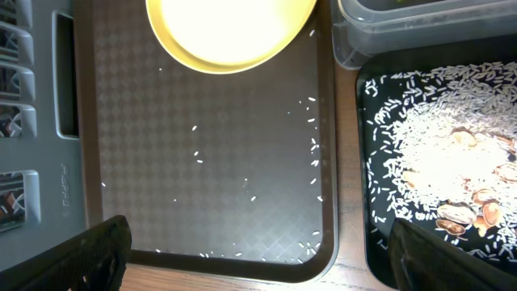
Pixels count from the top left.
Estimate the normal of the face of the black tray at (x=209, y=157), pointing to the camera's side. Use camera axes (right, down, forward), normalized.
x=-0.27, y=0.04, z=-0.96
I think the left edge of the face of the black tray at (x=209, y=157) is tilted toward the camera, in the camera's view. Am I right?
no
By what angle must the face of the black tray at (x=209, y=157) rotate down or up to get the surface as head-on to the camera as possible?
turn it 5 degrees up
